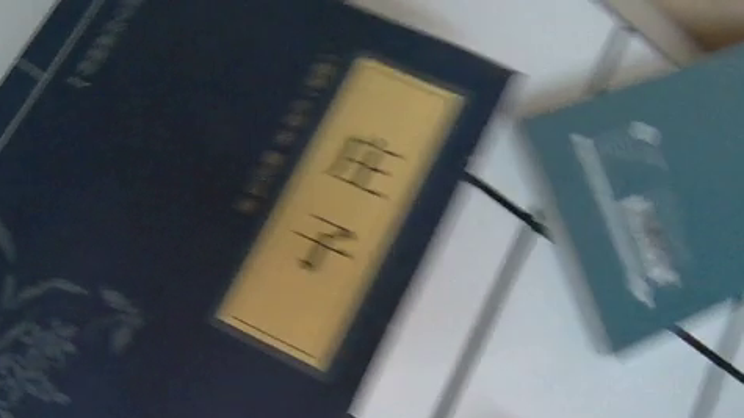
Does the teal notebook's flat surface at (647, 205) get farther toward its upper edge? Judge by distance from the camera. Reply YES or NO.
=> YES
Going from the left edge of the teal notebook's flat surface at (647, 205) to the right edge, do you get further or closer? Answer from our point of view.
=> further
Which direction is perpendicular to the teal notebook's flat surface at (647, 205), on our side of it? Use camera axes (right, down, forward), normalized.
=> x=0.43, y=-0.30, z=-0.85
